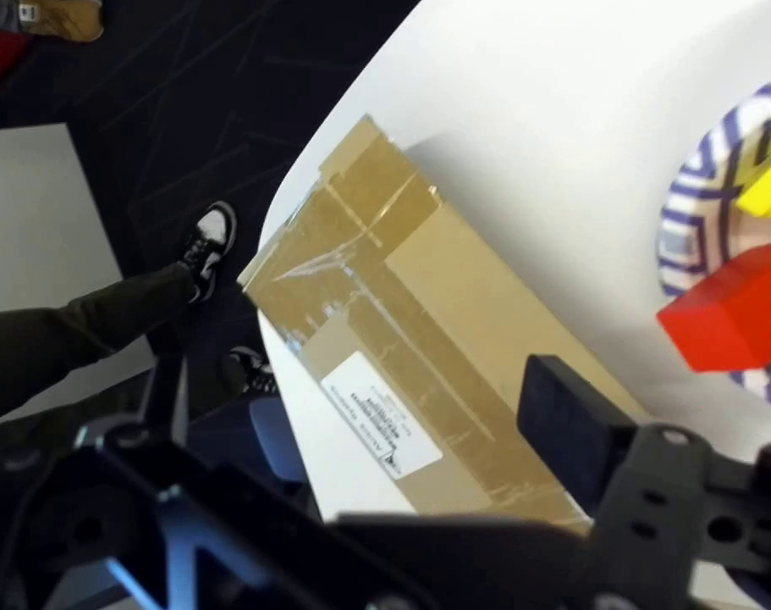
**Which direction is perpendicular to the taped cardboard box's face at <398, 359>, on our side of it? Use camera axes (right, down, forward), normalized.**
[-0.55, 0.39, -0.74]

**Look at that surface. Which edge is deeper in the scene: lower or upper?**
Lower

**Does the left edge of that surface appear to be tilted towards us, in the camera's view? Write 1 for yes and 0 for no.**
0

